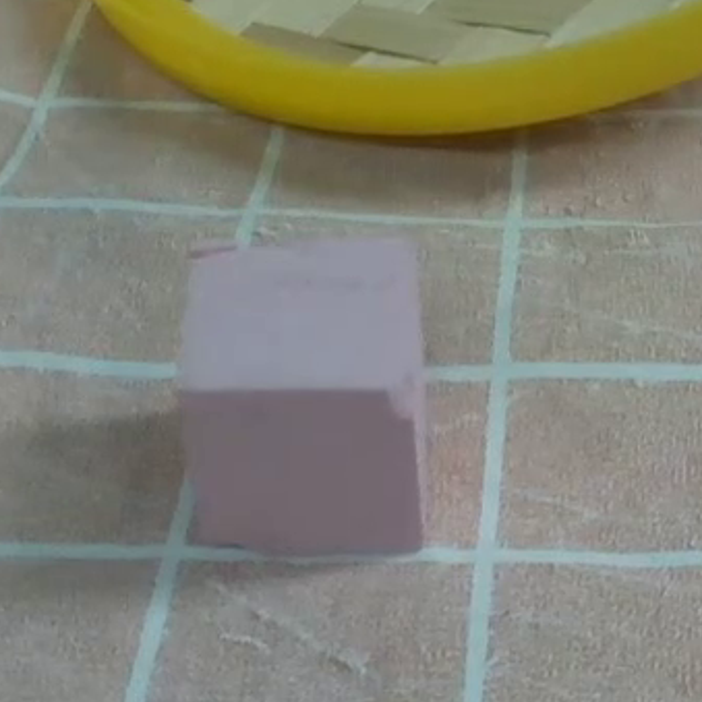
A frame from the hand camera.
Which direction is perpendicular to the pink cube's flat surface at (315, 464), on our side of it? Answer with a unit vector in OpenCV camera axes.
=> x=-0.09, y=0.65, z=-0.76
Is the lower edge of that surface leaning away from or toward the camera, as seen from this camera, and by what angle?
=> away by 44 deg
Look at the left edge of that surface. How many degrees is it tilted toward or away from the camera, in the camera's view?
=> away by 8 deg
